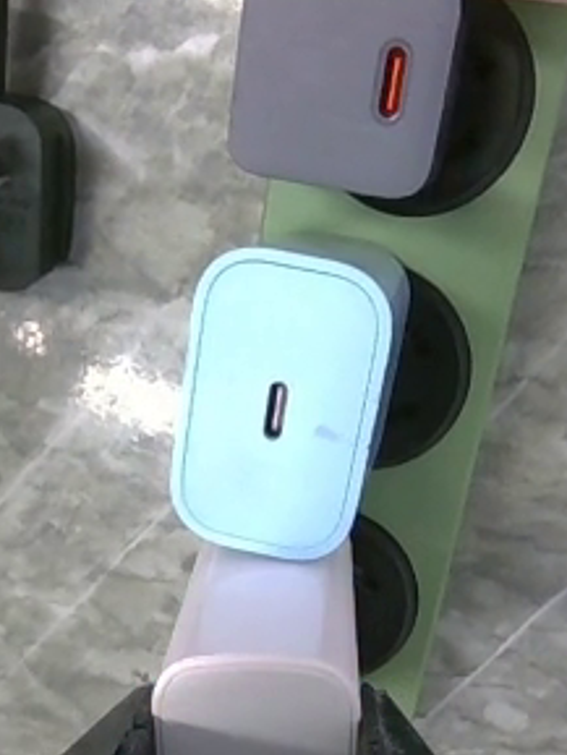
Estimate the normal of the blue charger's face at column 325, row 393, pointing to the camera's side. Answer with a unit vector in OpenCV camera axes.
(-0.20, 0.17, -0.97)
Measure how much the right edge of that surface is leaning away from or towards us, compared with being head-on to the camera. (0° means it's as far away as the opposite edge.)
9 deg towards.
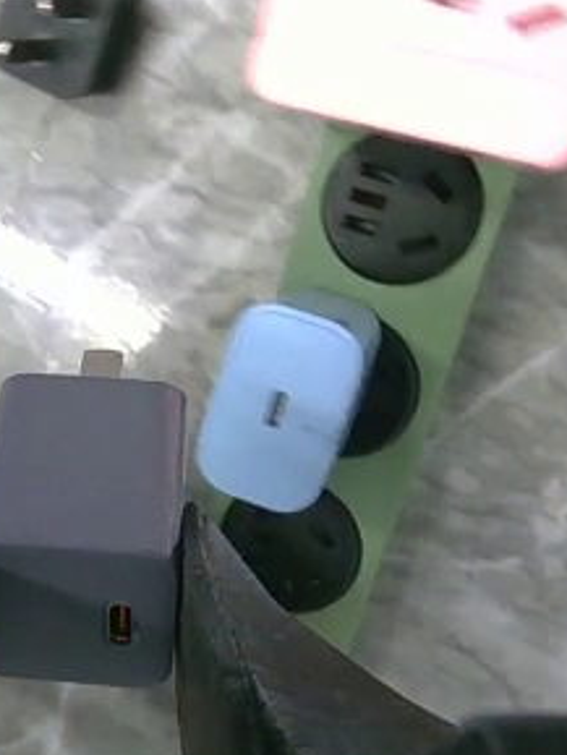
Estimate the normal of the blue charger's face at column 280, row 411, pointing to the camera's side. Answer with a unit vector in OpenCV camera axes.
(-0.24, 0.14, -0.96)
